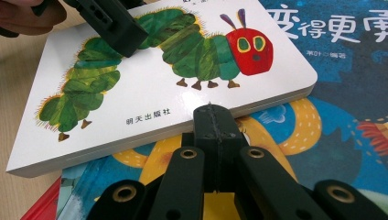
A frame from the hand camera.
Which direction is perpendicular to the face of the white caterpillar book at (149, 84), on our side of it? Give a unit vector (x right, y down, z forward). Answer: [-0.15, -0.52, -0.84]
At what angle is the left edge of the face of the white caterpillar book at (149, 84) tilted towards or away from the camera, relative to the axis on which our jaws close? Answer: 9 degrees away
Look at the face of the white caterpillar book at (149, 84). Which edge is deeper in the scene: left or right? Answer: Left
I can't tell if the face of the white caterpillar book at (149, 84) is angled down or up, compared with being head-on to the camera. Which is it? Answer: Up
